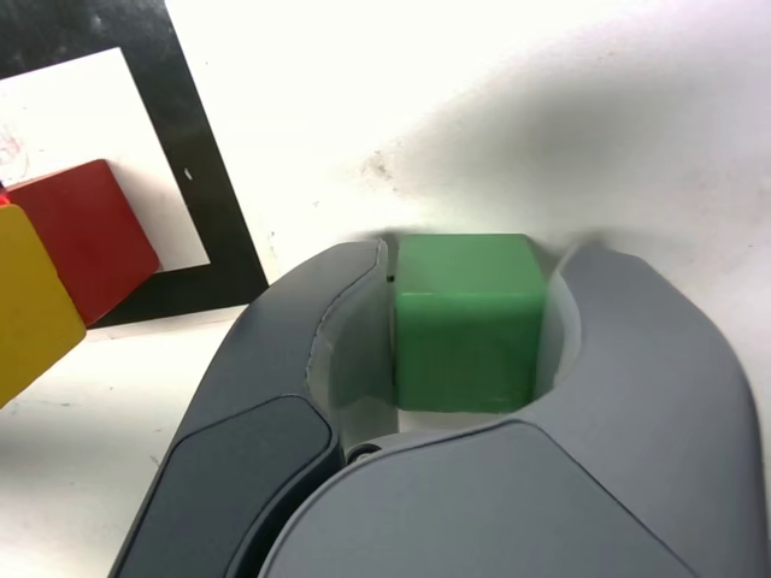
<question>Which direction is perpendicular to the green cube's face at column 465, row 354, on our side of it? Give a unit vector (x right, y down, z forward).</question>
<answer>(-0.09, 0.38, -0.92)</answer>
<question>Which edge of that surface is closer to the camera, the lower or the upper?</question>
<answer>upper</answer>
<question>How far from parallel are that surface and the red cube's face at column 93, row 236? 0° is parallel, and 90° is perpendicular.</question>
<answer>87°</answer>
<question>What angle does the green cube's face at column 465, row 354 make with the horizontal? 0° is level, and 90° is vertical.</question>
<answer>6°</answer>
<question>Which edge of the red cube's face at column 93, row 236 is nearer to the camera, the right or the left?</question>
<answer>left</answer>
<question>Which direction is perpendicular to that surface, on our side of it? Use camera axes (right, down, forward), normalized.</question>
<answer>(0.96, -0.16, -0.21)</answer>
